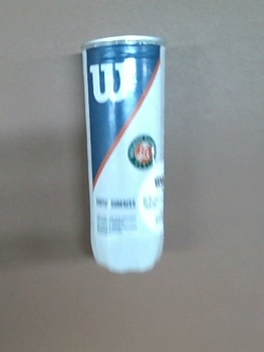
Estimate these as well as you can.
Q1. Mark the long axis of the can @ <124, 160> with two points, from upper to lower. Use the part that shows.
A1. <121, 36> and <127, 272>

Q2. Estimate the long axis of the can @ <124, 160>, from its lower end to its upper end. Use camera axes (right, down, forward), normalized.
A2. [-0.02, -0.99, -0.16]

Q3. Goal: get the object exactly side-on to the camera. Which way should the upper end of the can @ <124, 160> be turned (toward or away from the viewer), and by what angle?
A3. turn it 8 degrees away from the viewer

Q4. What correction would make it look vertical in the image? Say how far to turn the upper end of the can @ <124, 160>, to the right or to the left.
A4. turn it 1 degree to the right

